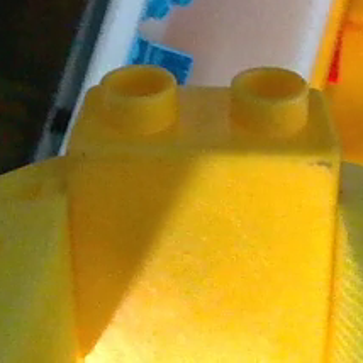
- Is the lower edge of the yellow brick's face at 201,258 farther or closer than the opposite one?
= Farther.
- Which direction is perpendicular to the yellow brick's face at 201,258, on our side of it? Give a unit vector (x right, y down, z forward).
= [-0.01, 0.51, -0.86]
